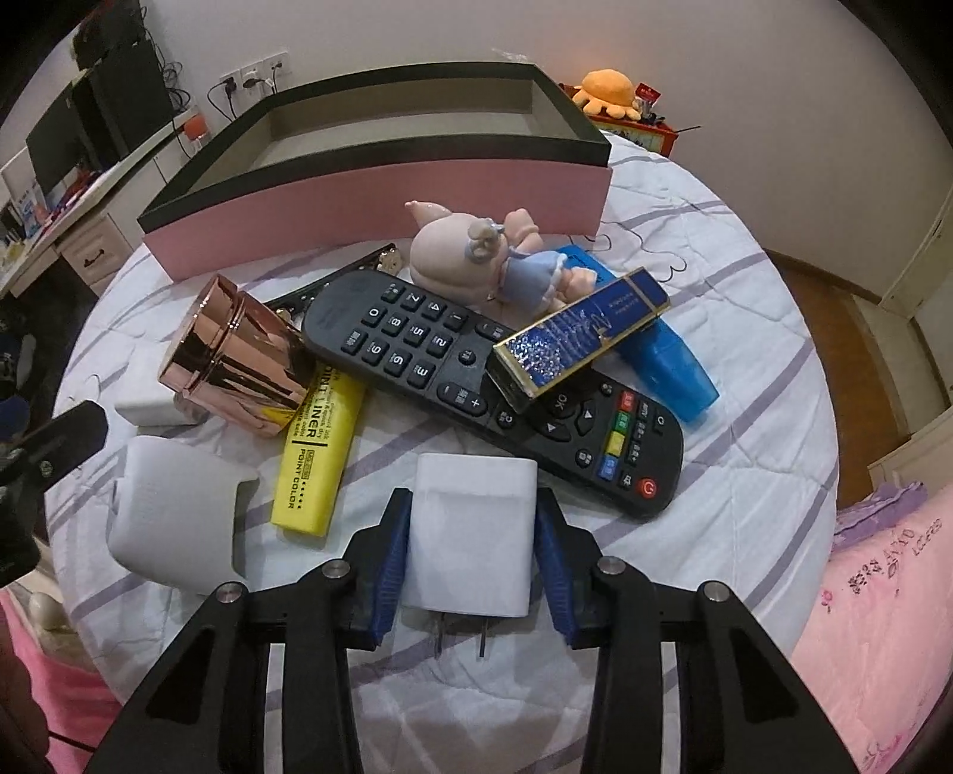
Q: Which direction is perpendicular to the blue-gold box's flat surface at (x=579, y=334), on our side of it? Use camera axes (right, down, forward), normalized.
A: (0.15, -0.39, -0.91)
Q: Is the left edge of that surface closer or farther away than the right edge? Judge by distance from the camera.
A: Closer.
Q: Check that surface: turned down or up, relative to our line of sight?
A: Up.
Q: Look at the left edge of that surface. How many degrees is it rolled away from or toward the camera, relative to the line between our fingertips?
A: Toward by 8 degrees.
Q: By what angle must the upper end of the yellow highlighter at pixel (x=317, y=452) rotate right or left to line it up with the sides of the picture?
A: Turn it left by 16 degrees.
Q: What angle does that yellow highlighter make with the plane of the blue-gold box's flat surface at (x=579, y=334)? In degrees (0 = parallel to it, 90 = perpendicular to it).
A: 5 degrees.
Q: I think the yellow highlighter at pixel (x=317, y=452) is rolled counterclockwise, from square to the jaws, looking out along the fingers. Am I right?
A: No.
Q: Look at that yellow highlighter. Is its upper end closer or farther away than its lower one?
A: Farther away.
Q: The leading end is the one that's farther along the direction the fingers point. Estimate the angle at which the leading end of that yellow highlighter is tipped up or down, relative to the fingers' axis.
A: Up by 49 degrees.
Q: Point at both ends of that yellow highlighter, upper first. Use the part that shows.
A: (x=344, y=372) and (x=296, y=534)
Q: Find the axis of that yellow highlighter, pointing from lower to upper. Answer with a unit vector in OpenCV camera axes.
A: (0.14, -0.86, 0.49)
